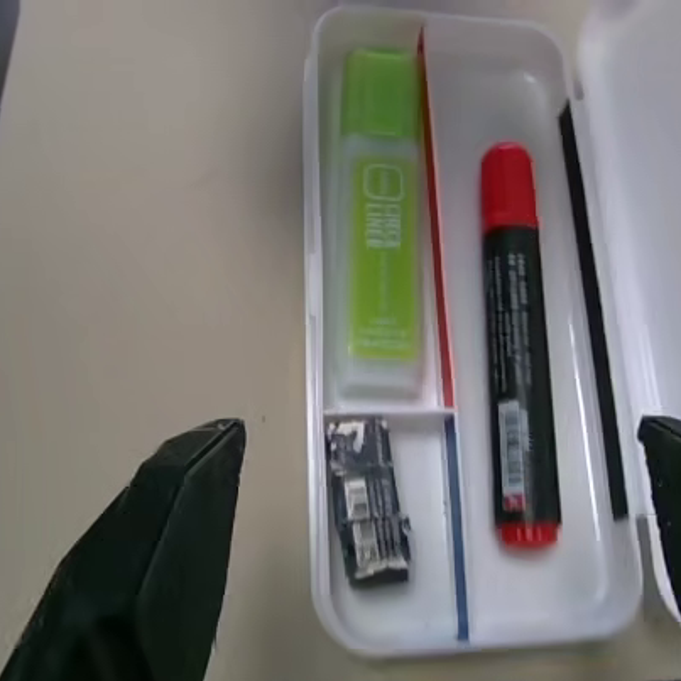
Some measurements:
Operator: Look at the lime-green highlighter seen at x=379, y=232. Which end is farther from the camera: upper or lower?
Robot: Upper
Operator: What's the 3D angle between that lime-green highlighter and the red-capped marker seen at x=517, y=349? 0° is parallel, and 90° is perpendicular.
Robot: 1°
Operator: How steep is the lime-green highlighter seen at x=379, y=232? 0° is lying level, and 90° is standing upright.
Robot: 1°
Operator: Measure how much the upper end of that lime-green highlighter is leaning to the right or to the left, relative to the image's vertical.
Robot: 0°
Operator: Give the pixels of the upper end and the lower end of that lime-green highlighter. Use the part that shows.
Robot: x=378, y=50 and x=379, y=396
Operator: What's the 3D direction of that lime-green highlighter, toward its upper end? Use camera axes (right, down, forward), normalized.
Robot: x=0.01, y=-0.94, z=0.34
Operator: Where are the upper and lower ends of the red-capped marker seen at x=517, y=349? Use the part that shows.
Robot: x=506, y=143 and x=526, y=548
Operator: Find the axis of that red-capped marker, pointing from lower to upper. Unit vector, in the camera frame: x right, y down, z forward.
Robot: x=0.03, y=-0.94, z=0.35
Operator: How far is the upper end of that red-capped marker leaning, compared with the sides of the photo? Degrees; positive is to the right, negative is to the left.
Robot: -3
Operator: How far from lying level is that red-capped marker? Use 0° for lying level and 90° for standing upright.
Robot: 0°
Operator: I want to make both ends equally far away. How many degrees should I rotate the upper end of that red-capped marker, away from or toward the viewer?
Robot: Turn it toward the viewer by 21°
